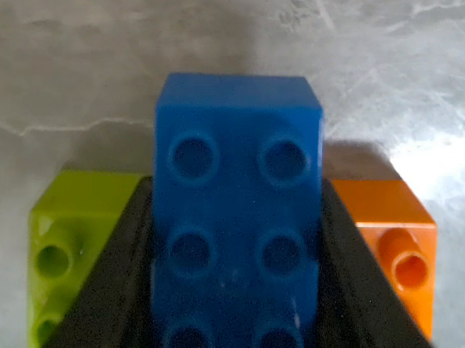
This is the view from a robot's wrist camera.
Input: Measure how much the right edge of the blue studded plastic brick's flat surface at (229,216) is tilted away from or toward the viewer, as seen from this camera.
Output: 1° away.
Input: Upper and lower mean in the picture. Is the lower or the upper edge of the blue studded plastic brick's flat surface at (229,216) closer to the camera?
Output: Upper.
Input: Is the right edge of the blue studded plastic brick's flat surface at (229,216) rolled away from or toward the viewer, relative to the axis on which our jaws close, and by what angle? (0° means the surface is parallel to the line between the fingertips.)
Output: 1° away.
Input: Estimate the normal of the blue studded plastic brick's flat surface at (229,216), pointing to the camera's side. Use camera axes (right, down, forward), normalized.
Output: [0.02, 0.38, -0.93]
